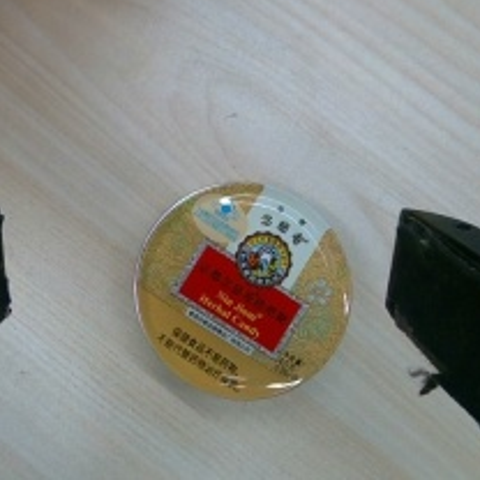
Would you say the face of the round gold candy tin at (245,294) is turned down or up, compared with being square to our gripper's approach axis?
up
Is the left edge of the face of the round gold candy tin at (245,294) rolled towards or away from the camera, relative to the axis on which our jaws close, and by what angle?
0°
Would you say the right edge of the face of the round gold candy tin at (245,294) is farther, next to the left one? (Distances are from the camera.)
yes
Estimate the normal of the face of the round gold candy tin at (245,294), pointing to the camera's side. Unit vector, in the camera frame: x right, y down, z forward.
x=0.19, y=-0.01, z=-0.98
